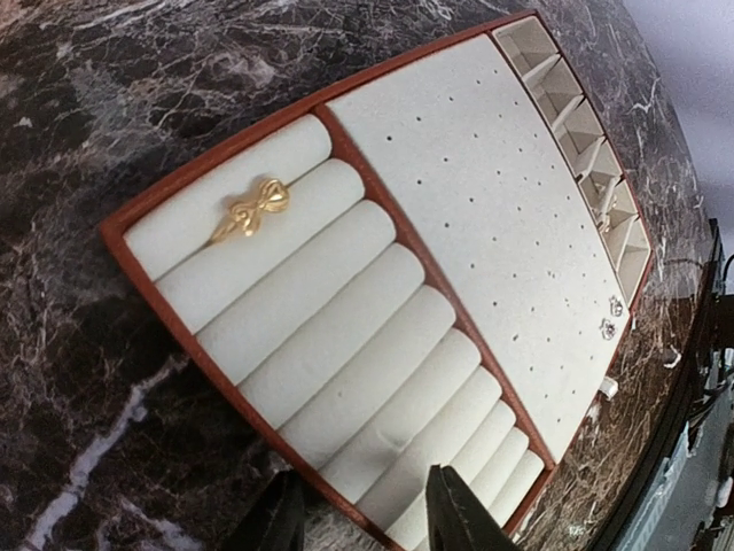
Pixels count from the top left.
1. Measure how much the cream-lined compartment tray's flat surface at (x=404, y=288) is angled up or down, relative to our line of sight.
up by 3°
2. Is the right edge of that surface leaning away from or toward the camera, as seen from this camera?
away from the camera
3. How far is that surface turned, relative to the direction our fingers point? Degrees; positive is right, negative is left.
31
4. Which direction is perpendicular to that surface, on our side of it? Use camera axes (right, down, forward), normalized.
(0.48, -0.08, -0.88)
